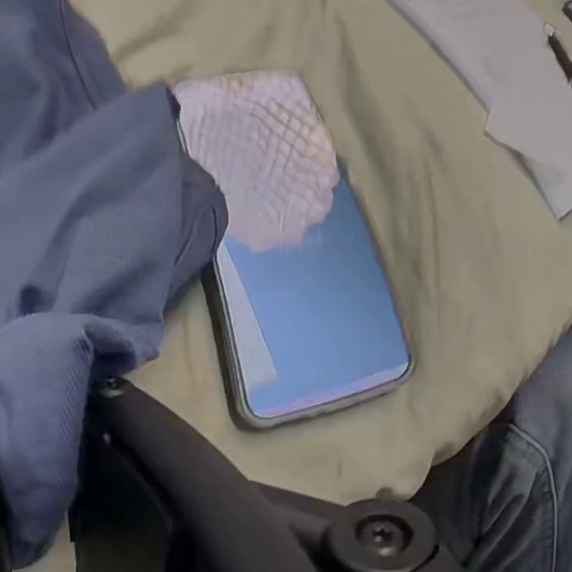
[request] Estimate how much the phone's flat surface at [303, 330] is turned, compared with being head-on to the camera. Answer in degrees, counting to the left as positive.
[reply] -18
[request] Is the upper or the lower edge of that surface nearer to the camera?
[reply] Lower.
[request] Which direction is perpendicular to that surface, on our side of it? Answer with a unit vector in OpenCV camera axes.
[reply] x=0.26, y=-0.33, z=-0.91
